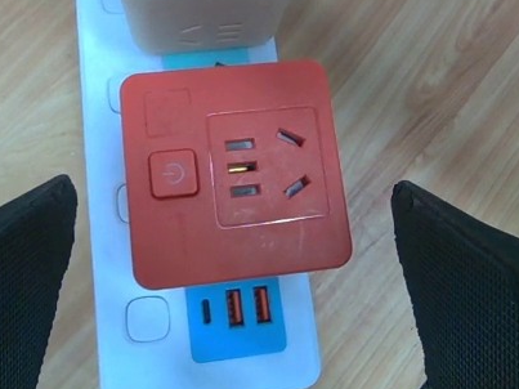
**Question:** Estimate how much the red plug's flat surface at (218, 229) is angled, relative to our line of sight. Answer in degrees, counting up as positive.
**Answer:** 2

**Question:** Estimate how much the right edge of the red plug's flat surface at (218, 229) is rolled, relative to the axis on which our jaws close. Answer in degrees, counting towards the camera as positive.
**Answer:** -5

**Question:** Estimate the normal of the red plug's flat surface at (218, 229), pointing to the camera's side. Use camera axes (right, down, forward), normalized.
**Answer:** x=0.14, y=-0.10, z=-0.99

